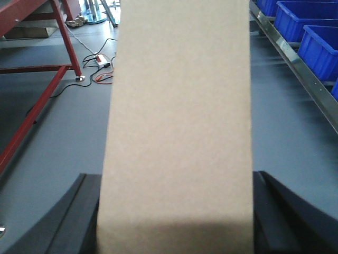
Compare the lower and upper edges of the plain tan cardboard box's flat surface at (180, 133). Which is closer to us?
The lower edge

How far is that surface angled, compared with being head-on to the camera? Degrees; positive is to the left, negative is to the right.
0

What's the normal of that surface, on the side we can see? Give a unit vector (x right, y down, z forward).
x=-0.04, y=-0.19, z=-0.98

